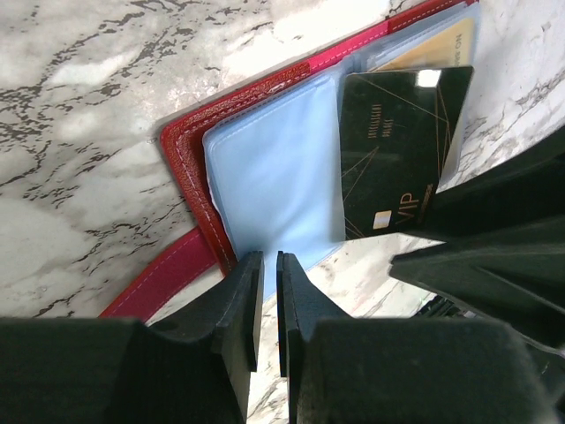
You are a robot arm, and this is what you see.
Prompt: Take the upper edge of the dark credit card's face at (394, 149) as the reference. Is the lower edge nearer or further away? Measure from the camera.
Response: Further away.

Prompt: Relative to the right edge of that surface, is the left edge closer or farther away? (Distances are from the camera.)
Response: Closer.

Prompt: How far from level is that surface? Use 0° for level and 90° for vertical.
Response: 26 degrees.

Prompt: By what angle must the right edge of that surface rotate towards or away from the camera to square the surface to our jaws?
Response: Turn it 11 degrees towards the camera.

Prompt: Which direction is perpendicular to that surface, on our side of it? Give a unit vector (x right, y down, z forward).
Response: [0.18, 0.62, -0.76]

